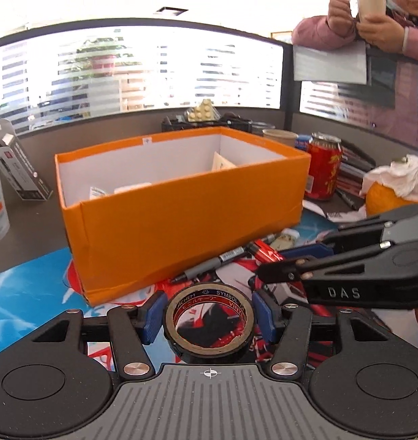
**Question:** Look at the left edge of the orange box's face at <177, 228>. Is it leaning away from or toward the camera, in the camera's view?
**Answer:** Toward

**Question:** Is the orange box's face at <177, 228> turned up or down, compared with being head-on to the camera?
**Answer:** Down

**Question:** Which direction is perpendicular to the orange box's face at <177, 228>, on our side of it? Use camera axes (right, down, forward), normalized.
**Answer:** [0.55, 0.41, -0.73]

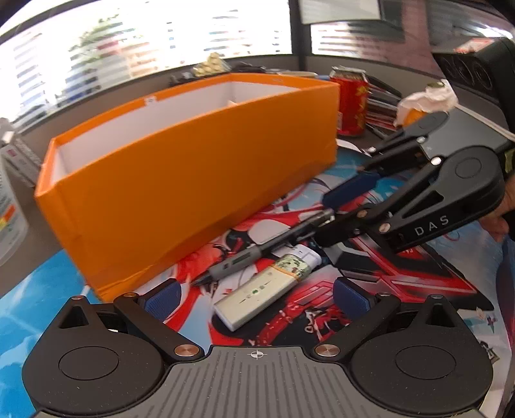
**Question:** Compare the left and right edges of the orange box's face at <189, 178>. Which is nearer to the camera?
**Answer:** Left

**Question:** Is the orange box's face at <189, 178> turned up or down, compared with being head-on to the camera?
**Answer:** Down

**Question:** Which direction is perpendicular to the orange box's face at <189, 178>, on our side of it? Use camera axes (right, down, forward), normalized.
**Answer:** [0.66, 0.40, -0.64]

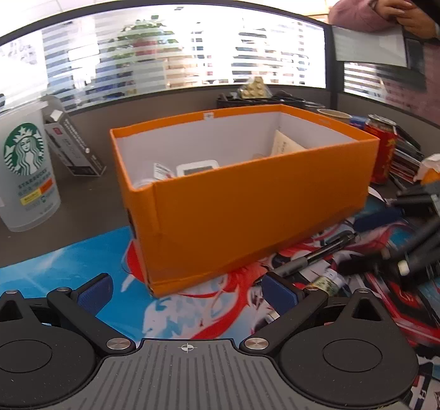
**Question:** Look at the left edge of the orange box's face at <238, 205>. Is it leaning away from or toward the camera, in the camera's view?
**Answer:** Toward

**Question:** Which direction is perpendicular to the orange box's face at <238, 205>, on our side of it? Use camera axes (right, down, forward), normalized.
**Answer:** [0.44, 0.45, -0.78]

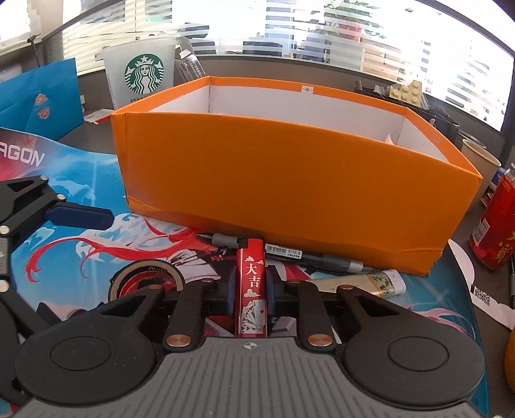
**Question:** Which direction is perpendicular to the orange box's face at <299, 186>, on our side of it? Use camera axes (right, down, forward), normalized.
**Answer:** [-0.25, 0.56, -0.79]

